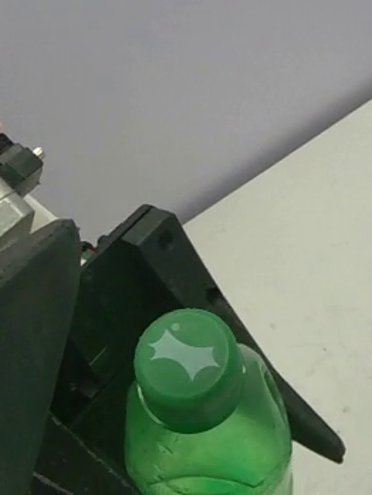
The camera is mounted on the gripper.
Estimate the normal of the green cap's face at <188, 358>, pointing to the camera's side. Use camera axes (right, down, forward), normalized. x=-0.13, y=-0.30, z=-0.94
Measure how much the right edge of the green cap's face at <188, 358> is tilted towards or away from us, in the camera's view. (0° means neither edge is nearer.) 7° towards
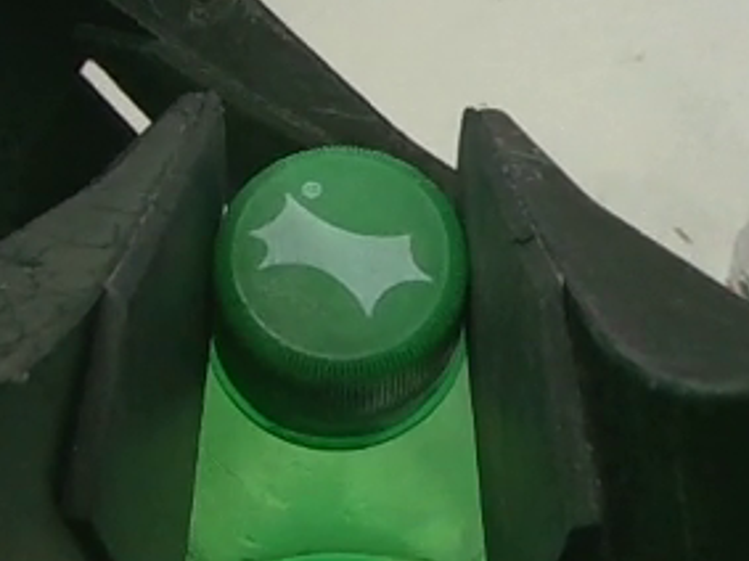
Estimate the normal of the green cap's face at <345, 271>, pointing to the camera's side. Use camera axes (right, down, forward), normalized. x=0.02, y=-0.33, z=-0.94
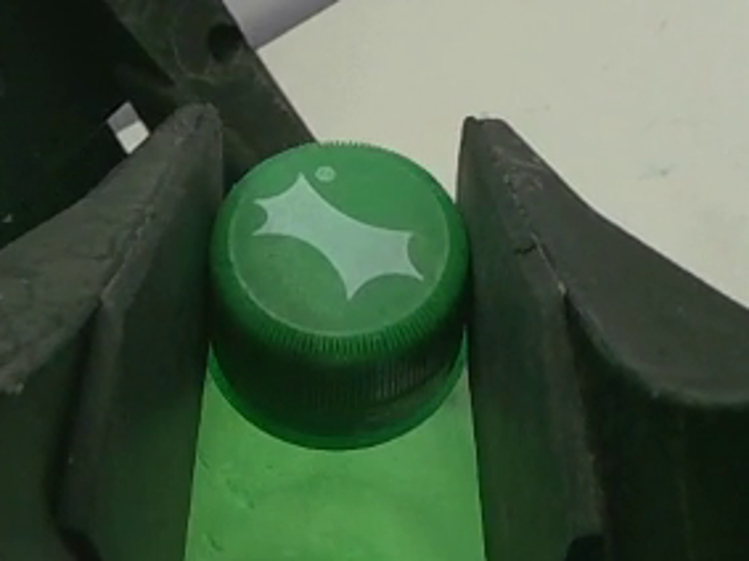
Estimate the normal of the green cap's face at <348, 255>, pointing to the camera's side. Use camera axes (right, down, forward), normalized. x=0.05, y=-0.53, z=-0.85
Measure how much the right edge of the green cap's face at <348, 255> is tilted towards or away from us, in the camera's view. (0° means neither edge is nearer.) 2° away
